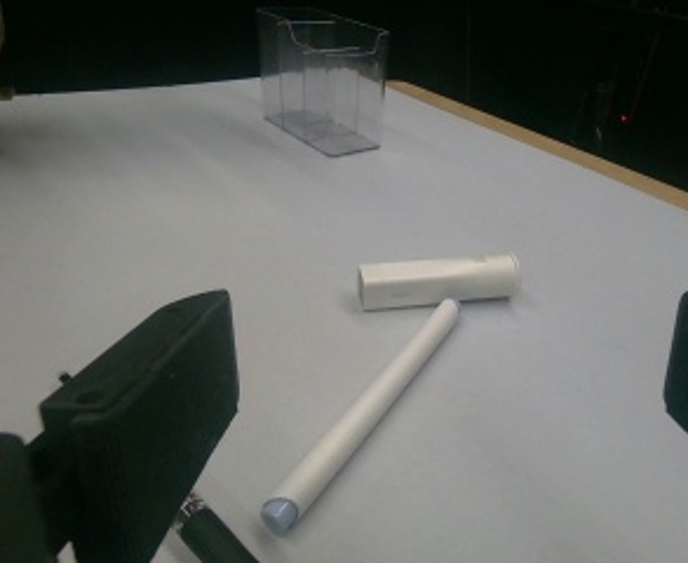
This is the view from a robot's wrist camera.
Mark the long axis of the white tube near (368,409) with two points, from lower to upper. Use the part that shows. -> (267,525) and (458,305)
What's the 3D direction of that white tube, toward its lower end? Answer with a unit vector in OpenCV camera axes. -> [-0.57, 0.43, -0.70]
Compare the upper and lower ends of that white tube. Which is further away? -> Upper
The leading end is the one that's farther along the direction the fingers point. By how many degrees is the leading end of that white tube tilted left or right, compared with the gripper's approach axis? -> 31 degrees right
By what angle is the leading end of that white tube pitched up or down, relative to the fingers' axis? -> 13 degrees up
